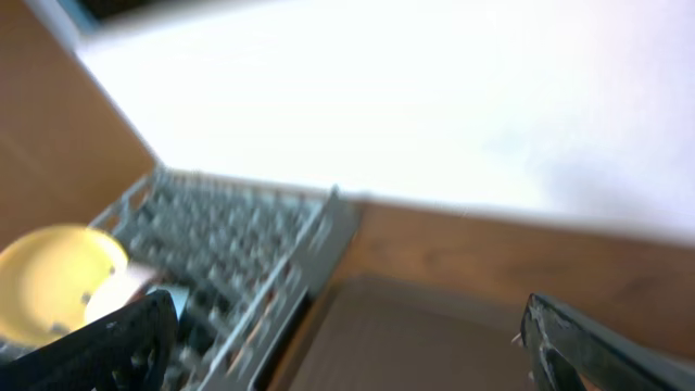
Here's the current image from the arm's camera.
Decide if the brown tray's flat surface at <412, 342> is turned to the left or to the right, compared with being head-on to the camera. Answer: Left
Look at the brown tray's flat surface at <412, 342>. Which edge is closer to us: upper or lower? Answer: Lower
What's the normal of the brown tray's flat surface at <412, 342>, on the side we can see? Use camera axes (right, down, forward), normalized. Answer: x=-0.29, y=-0.71, z=-0.64
